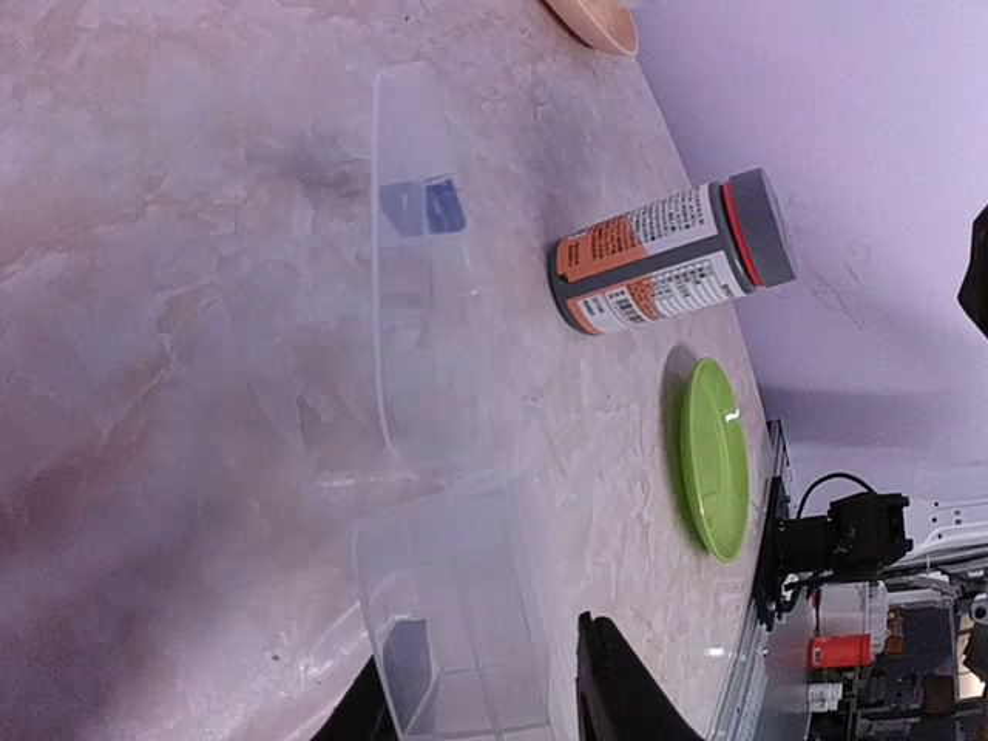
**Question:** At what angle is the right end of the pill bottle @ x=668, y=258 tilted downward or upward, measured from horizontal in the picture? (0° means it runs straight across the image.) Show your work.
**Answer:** Ends: right x=784, y=222; left x=554, y=297
Result: 18° up

